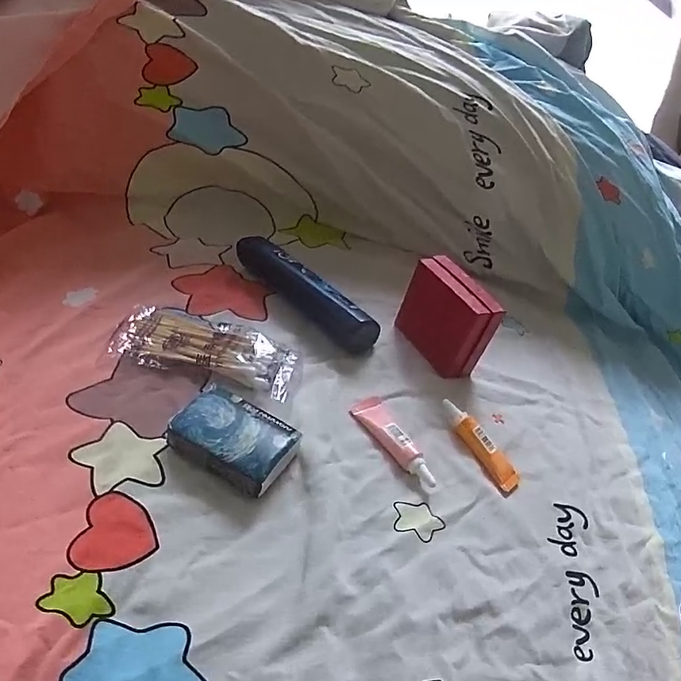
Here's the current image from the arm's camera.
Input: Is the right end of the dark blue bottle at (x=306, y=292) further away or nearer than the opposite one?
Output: nearer
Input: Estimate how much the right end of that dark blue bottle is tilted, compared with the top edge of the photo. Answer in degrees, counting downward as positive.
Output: 39
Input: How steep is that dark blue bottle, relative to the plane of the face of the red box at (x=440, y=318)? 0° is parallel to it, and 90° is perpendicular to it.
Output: 8 degrees
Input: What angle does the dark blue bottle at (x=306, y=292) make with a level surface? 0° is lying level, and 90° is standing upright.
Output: 0 degrees
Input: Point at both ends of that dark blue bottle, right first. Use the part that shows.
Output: (x=371, y=349) and (x=238, y=240)
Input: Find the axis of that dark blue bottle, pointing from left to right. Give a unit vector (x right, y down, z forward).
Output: (0.66, 0.61, -0.45)
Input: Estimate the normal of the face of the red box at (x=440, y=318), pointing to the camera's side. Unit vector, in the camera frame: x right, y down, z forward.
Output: (-0.79, 0.19, -0.58)
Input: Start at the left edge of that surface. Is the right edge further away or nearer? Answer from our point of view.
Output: nearer
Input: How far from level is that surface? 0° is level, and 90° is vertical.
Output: 89 degrees
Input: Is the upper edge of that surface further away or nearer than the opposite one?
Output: nearer
